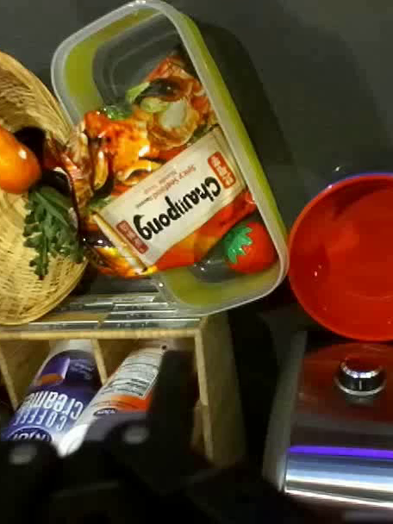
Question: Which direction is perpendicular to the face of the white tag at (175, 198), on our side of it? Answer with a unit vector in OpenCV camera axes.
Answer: x=0.34, y=0.00, z=-0.94

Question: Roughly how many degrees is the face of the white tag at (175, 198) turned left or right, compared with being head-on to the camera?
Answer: right by 18 degrees

